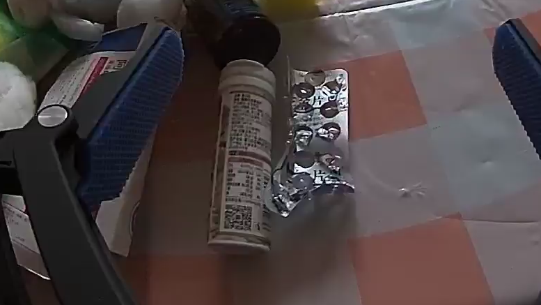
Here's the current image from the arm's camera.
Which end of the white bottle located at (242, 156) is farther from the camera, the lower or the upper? upper
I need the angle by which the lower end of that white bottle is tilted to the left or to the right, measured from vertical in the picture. 6° left
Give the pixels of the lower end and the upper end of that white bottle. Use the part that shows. (233, 251) and (252, 60)
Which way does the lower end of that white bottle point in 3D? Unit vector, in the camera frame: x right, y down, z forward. [-0.07, 0.91, -0.42]
